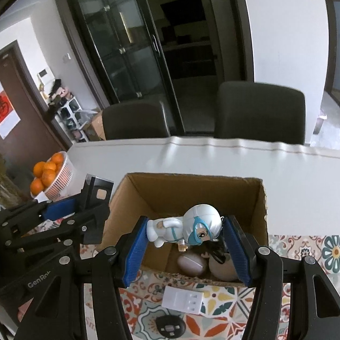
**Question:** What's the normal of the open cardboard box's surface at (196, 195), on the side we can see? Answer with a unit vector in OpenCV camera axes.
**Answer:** x=-0.29, y=0.74, z=-0.61

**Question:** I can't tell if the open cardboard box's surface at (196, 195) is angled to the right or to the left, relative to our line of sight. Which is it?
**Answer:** left

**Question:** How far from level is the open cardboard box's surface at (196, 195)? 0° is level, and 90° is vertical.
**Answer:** 87°

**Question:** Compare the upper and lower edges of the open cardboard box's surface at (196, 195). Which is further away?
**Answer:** lower

